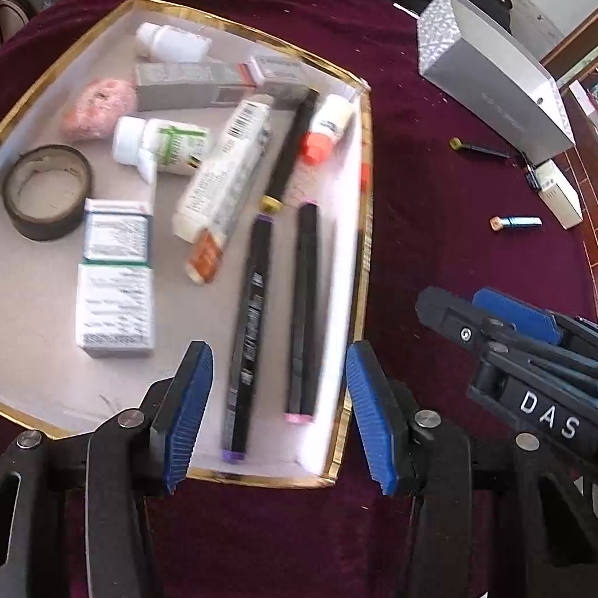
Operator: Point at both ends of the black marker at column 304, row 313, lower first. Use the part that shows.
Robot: column 299, row 423 and column 307, row 202
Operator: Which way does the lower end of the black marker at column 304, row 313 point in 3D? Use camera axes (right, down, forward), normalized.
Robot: (-0.04, 0.94, -0.33)
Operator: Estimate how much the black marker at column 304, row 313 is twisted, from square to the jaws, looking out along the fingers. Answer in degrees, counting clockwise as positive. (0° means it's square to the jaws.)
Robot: 5
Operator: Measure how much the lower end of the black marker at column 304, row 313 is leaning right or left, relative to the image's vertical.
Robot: 2° left
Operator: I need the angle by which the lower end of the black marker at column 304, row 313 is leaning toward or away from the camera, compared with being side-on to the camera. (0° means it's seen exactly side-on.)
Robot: 19° toward
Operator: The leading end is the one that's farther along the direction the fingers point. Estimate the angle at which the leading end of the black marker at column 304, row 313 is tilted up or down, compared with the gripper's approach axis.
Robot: 50° up
